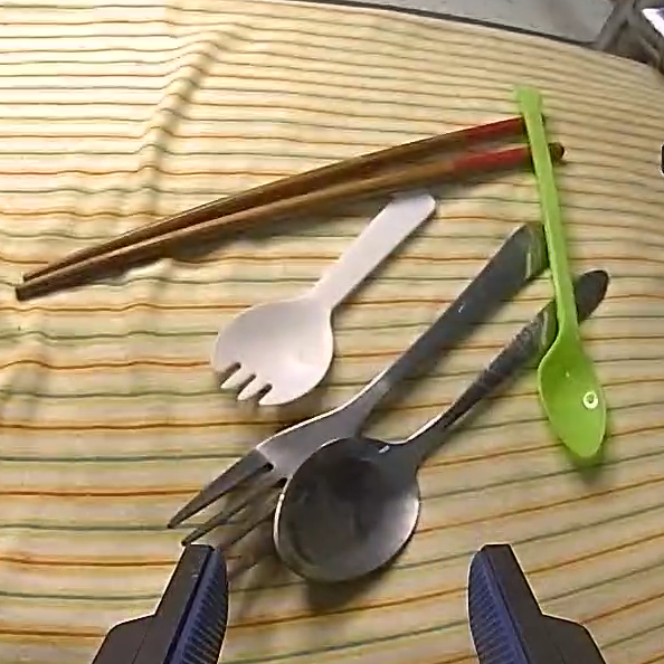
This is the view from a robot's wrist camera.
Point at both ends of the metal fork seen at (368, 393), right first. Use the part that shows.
(552, 241) and (182, 543)
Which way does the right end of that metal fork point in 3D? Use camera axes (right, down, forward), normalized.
(0.70, -0.51, 0.50)
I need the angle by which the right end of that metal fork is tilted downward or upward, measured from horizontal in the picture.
up by 39°
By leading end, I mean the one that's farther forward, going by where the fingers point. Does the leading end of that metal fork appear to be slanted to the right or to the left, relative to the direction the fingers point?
right
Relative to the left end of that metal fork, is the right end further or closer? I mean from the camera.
further
